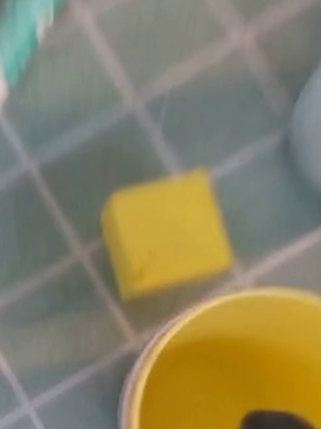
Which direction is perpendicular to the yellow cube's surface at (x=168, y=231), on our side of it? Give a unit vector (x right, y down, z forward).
[0.17, -0.14, -0.98]
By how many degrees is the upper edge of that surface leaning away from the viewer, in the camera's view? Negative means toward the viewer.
7
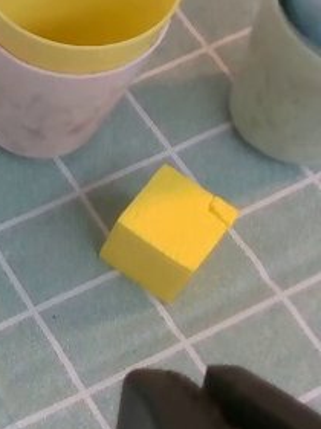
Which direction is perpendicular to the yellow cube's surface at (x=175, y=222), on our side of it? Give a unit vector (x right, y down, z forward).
[0.26, -0.44, -0.86]
